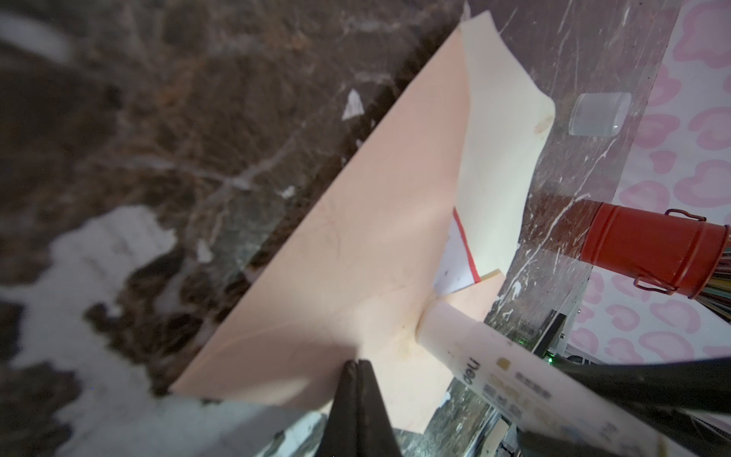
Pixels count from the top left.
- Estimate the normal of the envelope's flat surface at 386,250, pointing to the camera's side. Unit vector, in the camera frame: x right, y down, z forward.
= [0.65, 0.30, -0.70]
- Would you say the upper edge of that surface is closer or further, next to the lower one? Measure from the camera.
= closer
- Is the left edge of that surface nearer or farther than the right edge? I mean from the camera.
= nearer
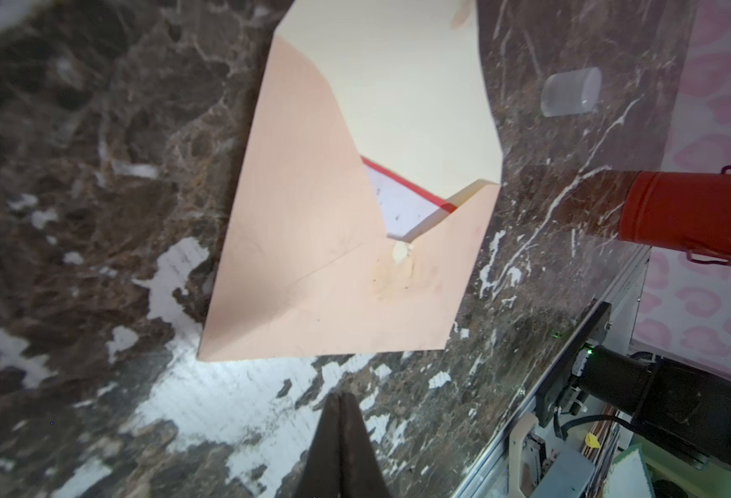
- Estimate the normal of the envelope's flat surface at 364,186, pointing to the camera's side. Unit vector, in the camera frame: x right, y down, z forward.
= [0.60, 0.24, -0.76]
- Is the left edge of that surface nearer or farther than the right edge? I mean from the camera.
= nearer
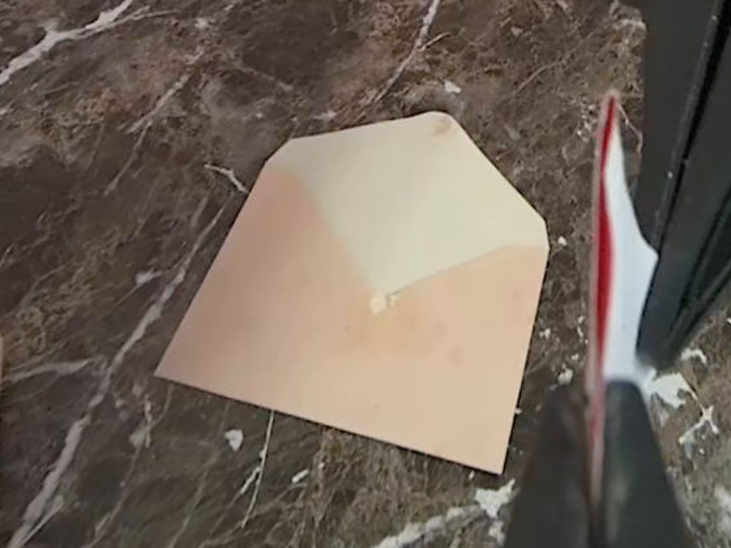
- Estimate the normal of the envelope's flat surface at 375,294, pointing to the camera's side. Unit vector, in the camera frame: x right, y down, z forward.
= [0.03, -0.52, -0.85]
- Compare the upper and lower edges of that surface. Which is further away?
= upper
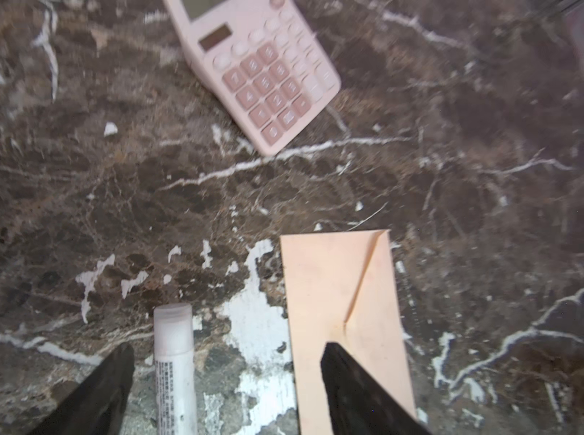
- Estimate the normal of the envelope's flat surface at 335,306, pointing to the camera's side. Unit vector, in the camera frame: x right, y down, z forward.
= [0.46, -0.20, -0.87]
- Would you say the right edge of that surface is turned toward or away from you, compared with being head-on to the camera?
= away
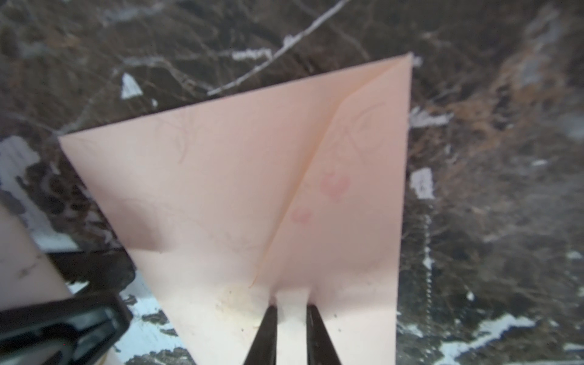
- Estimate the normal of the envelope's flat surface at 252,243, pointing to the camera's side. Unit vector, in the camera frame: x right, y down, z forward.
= [-0.09, 0.43, -0.90]
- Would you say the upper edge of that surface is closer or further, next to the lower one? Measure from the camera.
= closer
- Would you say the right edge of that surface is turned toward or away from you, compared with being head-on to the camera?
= toward
